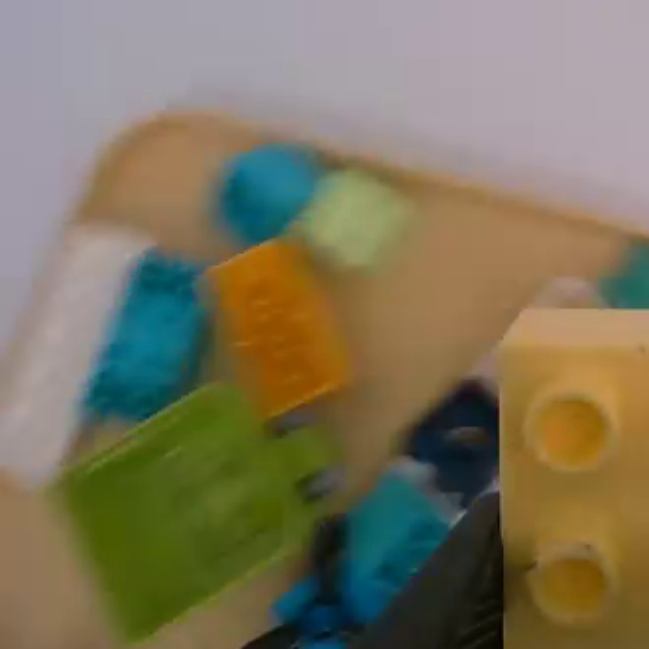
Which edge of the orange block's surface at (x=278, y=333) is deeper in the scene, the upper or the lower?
The upper edge.

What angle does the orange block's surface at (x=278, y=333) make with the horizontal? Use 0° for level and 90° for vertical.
1 deg.

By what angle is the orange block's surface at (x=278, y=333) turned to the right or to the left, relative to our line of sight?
To the left by 25 deg.

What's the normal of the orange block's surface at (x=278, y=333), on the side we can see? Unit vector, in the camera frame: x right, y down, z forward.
(-0.38, -0.15, -0.91)

